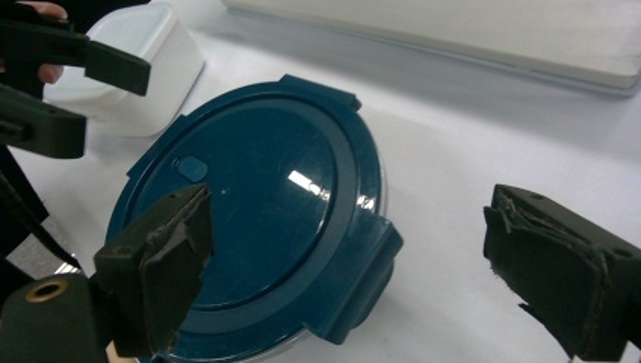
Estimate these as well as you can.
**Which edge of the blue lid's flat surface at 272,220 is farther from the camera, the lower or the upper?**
The upper edge.

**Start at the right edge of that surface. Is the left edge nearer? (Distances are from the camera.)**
No.

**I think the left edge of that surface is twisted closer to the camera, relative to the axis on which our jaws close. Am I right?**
No.

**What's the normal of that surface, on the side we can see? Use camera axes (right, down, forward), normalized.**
(-0.29, -0.47, -0.83)

